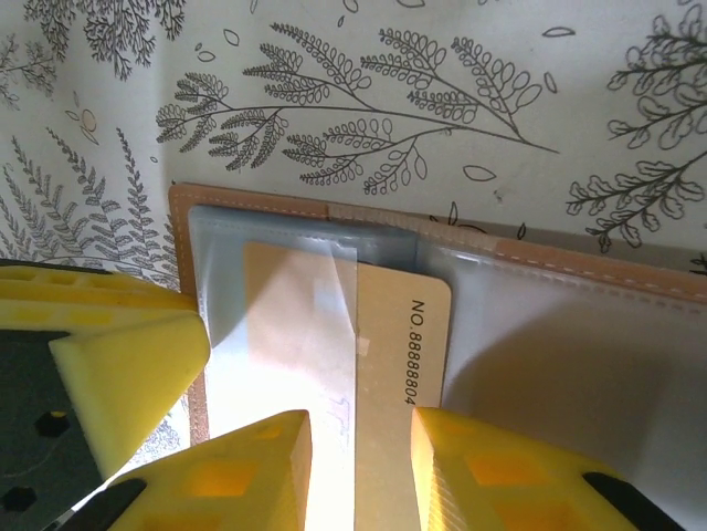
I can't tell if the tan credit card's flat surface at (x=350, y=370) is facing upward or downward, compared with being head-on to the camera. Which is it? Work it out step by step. Normal (right, down, forward): (-0.47, 0.29, -0.84)
Result: Down
